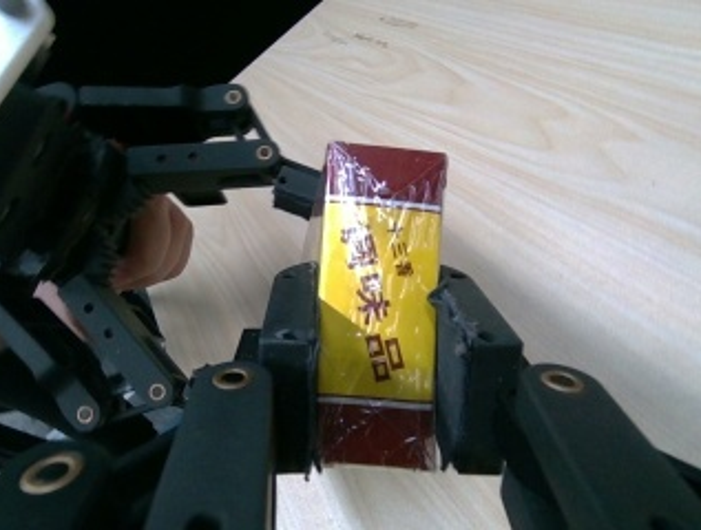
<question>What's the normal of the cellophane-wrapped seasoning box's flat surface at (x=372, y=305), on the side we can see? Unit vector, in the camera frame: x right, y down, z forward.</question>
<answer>[0.04, -0.14, -0.99]</answer>
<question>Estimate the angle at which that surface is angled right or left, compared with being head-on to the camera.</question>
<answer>5 degrees right</answer>
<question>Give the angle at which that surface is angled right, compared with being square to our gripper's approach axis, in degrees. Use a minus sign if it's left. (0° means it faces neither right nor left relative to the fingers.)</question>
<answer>-2</answer>
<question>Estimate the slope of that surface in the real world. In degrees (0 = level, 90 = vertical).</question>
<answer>40 degrees</answer>
